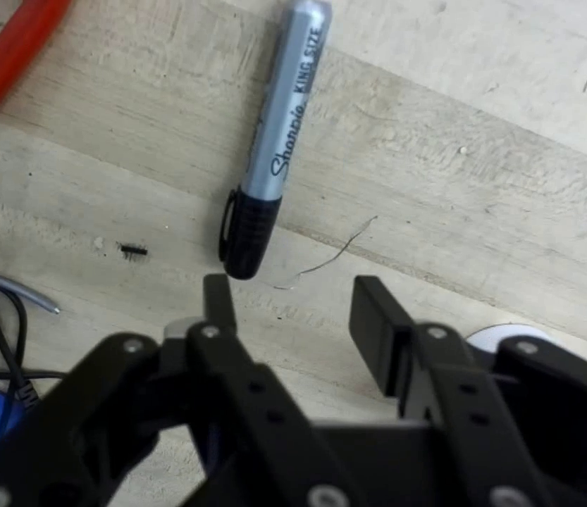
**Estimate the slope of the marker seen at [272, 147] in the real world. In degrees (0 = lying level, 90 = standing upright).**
0°

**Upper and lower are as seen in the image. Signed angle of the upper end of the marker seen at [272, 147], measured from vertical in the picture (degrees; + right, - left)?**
17

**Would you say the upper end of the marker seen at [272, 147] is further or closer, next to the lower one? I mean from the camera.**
closer

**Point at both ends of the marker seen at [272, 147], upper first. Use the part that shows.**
[317, 0] and [232, 277]

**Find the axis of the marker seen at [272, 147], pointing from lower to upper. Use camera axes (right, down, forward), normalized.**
x=0.30, y=-0.84, z=-0.45

